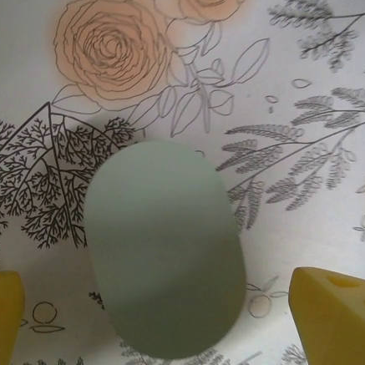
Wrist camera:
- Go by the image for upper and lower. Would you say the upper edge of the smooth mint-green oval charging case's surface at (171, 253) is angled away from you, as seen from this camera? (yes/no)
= No
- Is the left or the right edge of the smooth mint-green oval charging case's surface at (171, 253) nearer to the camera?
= The left edge
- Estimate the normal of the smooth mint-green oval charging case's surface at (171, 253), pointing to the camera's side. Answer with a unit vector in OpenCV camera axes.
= [0.21, 0.11, -0.97]
